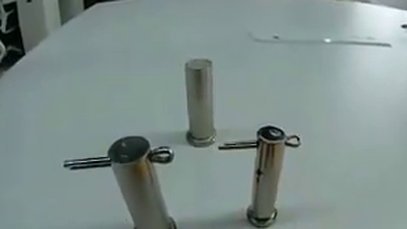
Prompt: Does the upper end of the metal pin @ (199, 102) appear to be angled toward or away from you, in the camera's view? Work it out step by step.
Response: Ends: upper (198, 59); lower (201, 146)
Axis, lower to upper (right, down, forward): (-0.03, -0.85, -0.53)
Result: Toward

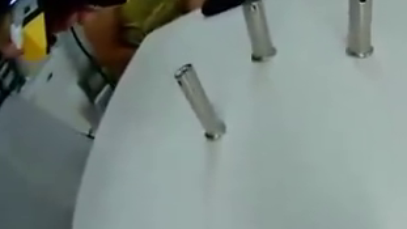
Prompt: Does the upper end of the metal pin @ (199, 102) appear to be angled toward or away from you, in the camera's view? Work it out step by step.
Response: Ends: upper (180, 67); lower (219, 137)
Axis, lower to upper (right, down, forward): (-0.45, -0.69, -0.56)
Result: Toward

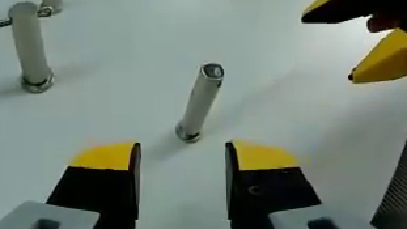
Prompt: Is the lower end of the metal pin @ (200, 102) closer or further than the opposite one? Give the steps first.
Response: Ends: lower (184, 141); upper (215, 62)
Axis, upper to lower (right, down, forward): (-0.25, 0.58, 0.78)
Result: Further

